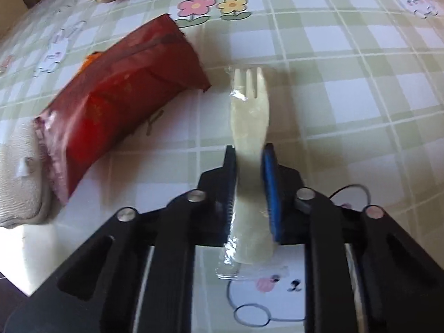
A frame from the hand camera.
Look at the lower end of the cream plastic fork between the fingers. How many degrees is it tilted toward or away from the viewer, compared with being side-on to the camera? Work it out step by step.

Ends: lower (250, 263); upper (249, 67)
Axis, upper to lower (right, down, forward): [-0.04, 0.98, -0.21]
Result: 15 degrees toward the viewer

